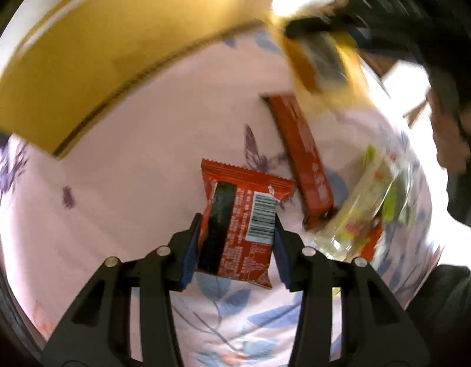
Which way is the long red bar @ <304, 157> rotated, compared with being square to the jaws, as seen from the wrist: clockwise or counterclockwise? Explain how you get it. Ends: upper <276, 92>; lower <325, 225>
Axis, lower to upper (right, down, forward): x=-0.26, y=-0.95, z=0.18
Fingers: x=-0.01, y=-0.32, z=0.95
Result: counterclockwise
